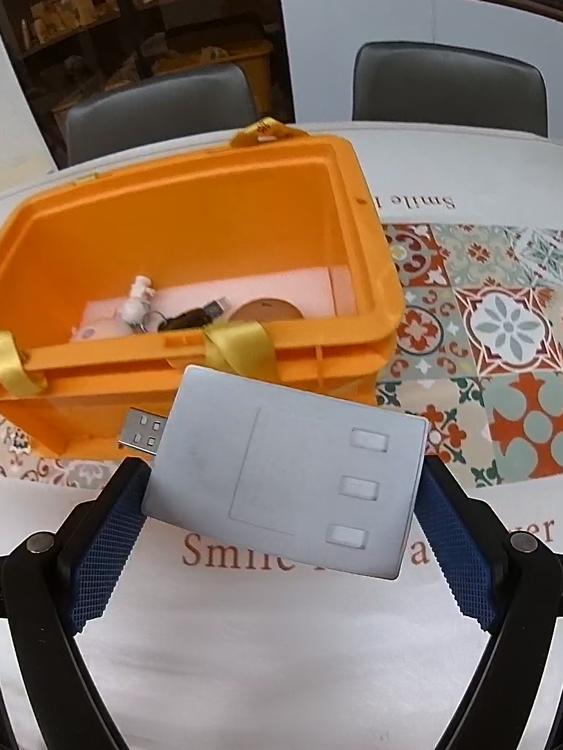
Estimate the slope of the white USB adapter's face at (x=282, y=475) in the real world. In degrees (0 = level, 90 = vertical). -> 15 deg
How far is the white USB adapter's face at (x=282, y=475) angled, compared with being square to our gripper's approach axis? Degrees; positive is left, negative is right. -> 4
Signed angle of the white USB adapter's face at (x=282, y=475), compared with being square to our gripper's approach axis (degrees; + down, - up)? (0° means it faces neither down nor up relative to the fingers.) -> -34
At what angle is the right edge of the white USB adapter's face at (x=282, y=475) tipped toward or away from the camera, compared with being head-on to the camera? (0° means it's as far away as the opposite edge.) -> toward the camera by 3 deg
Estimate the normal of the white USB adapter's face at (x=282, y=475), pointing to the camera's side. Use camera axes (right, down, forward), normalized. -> (-0.06, -0.28, -0.96)
